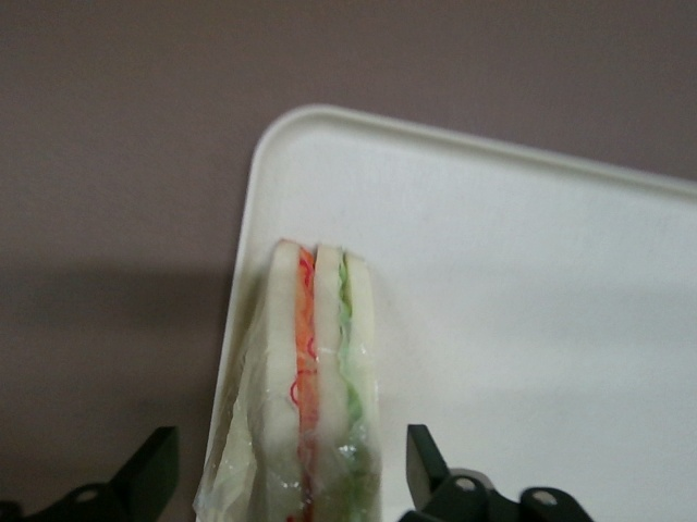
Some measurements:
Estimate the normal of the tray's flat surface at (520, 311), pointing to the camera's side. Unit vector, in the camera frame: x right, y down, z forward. [0.11, 0.02, -0.99]
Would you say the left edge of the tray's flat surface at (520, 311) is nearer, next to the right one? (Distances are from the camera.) yes
